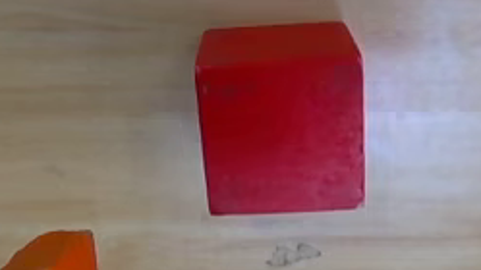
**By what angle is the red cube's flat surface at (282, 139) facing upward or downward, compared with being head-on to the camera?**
down by 20°

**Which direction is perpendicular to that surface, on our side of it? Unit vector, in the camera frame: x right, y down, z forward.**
x=-0.02, y=0.34, z=-0.94

